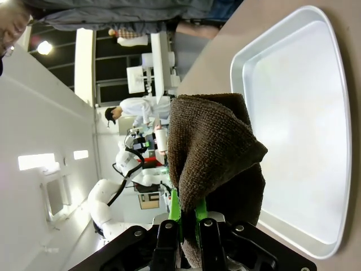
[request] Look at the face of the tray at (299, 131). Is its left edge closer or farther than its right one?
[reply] Farther.
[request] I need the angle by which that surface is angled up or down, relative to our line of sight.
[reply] 7 deg down.
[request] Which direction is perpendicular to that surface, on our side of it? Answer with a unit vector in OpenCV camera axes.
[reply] x=-0.98, y=0.10, z=-0.19
